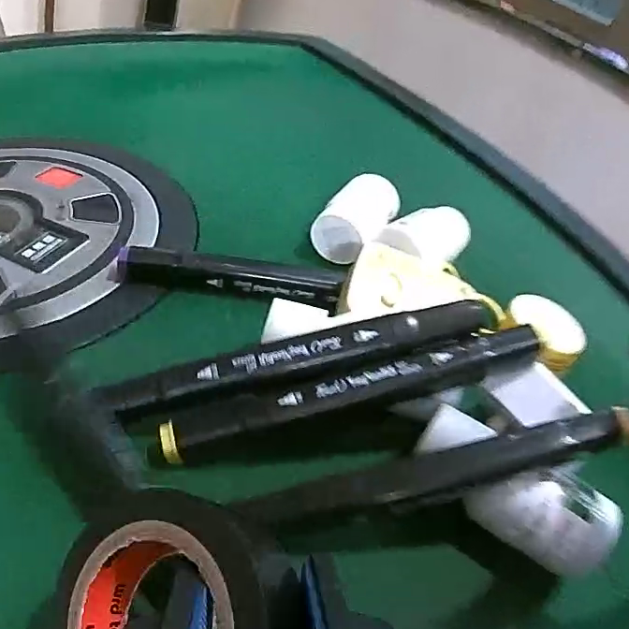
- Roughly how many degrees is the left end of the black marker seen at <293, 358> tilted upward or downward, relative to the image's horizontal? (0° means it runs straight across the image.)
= 13 deg down
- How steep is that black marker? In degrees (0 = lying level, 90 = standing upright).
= 18 deg
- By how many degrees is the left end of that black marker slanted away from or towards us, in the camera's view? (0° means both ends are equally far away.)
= 6 deg towards
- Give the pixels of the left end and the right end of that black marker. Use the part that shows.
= <96, 407> and <491, 314>
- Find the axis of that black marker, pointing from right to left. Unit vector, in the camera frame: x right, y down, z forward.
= [-0.97, 0.22, -0.14]
